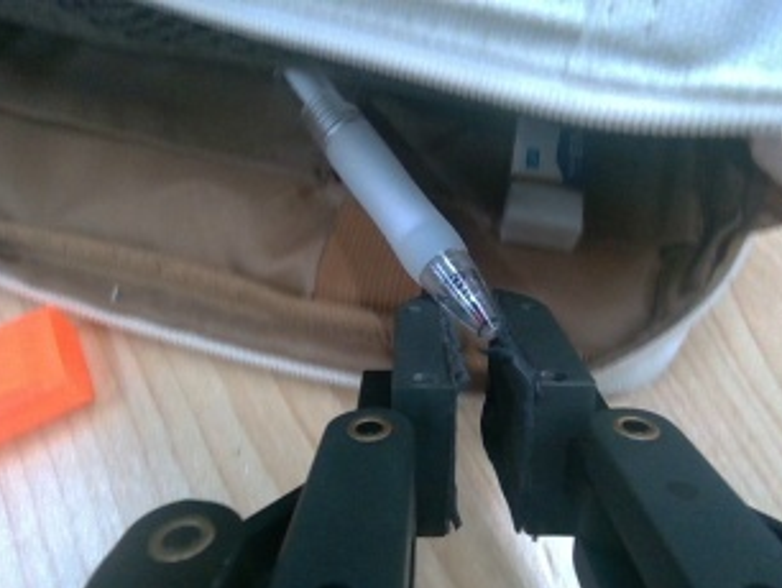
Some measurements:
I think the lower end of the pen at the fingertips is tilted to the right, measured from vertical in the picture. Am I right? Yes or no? Yes.
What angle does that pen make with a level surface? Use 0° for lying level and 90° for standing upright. 7°.
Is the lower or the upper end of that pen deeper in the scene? Upper.
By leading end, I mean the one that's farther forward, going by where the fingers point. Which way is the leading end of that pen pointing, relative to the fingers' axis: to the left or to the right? Left.
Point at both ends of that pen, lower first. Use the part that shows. <495, 335> and <291, 65>
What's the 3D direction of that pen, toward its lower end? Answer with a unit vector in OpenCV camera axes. x=0.49, y=0.73, z=-0.47
